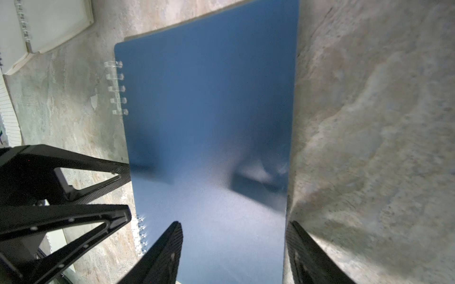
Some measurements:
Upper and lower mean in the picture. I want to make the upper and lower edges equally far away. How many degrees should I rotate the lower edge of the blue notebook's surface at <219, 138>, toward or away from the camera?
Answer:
Turn it toward the camera by 14 degrees.
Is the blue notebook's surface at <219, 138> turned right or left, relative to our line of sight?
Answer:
Left.
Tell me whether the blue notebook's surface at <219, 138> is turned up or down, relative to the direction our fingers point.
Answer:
Up.
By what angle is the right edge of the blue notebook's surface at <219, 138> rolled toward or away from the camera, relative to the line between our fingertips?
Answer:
Toward the camera by 25 degrees.
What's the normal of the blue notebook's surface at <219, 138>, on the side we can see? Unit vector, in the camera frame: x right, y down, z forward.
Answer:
(-0.45, 0.23, -0.86)
